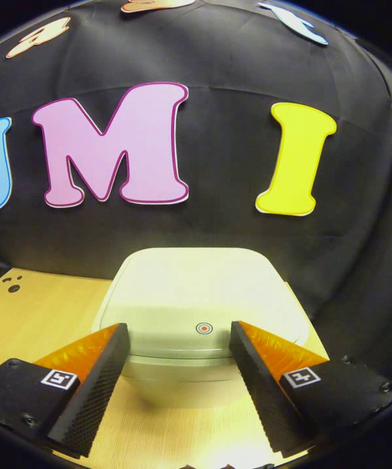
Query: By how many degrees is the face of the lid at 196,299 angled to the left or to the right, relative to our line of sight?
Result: right by 3°
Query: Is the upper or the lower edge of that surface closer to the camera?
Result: lower
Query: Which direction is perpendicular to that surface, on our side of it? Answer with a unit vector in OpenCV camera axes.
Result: [0.02, -0.91, -0.41]
